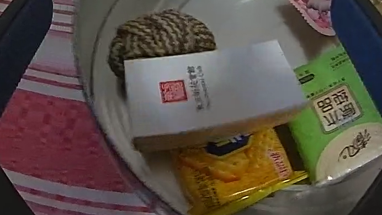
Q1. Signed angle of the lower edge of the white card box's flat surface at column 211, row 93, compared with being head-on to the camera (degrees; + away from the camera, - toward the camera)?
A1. -25

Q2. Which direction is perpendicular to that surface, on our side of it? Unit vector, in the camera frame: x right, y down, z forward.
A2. (0.07, -0.38, -0.92)

